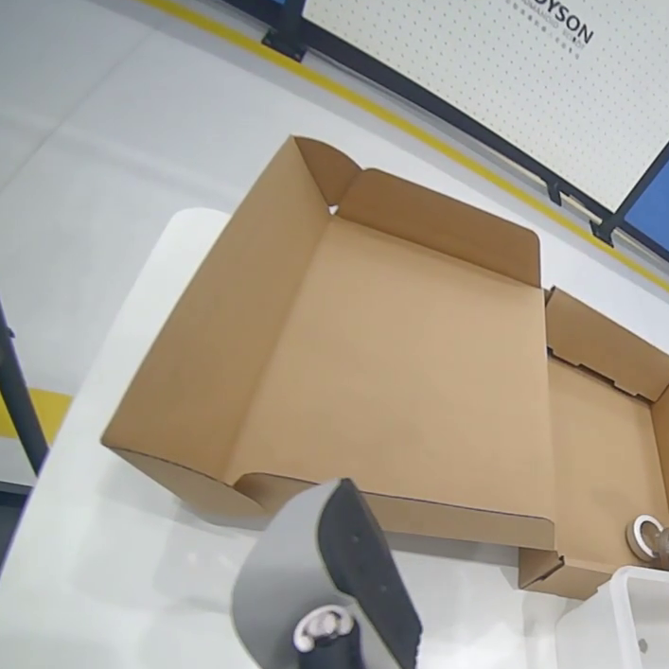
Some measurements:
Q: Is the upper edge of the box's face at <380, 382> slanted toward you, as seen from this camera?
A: no
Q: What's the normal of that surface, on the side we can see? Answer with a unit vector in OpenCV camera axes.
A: [0.03, -0.73, -0.68]
